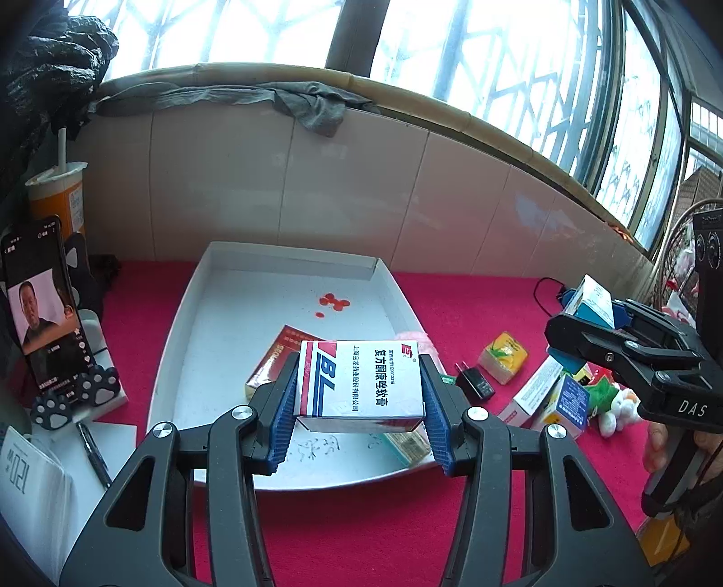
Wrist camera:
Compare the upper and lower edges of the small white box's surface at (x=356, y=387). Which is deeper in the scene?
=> upper
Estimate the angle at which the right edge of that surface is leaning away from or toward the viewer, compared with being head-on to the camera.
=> toward by 1°
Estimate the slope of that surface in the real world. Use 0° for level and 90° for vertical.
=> 22°
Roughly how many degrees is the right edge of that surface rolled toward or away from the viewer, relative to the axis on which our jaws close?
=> toward by 1°
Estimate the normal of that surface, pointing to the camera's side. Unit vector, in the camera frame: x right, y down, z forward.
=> x=0.00, y=-0.63, z=-0.78
